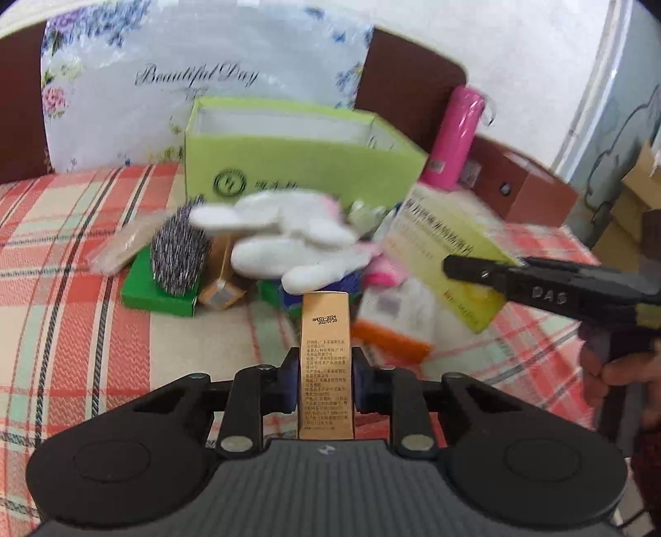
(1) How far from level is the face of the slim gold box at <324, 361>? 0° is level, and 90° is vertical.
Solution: 18°
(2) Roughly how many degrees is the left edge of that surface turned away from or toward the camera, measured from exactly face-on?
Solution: 3° away
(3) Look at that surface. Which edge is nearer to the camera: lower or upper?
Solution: lower
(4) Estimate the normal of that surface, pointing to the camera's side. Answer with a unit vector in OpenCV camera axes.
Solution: x=-0.03, y=-0.60, z=-0.80
